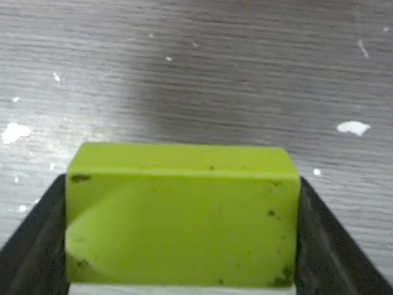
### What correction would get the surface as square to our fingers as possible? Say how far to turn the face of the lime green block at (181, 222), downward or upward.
Turn it 25 degrees downward.

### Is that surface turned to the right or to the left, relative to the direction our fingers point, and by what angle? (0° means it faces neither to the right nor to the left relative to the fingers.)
0 degrees.

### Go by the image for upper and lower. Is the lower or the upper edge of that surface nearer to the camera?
The upper edge.

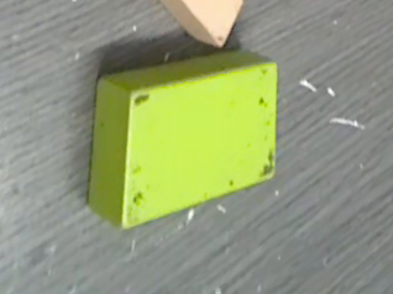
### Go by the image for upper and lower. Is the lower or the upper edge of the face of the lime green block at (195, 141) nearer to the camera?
The upper edge.

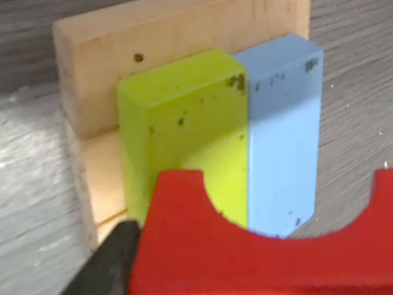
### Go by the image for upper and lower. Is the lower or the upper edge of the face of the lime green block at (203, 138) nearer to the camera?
The upper edge.

